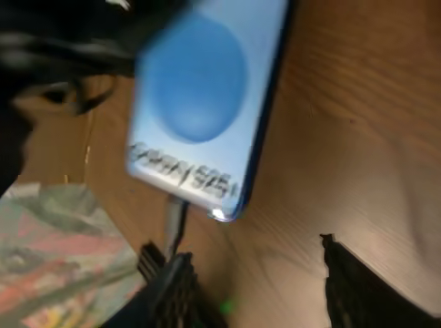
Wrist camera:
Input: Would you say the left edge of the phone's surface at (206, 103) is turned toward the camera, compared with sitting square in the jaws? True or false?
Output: False.
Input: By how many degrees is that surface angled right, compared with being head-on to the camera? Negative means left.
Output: -34
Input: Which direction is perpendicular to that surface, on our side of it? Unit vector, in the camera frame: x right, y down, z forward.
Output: [-0.52, 0.08, -0.85]
